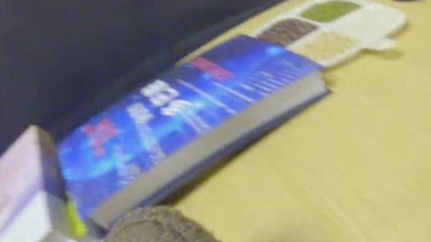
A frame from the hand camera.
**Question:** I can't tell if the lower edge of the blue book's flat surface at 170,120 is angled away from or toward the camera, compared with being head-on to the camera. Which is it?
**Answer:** toward

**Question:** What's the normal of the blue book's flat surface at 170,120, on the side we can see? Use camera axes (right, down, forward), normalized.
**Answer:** [-0.42, -0.72, -0.54]

